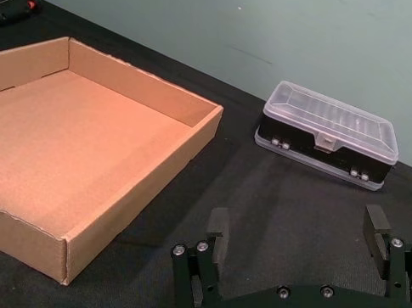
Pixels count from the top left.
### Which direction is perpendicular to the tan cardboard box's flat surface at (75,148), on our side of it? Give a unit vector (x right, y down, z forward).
[0.21, -0.76, -0.61]

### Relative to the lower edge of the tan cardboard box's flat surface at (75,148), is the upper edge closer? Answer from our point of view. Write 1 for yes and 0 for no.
0

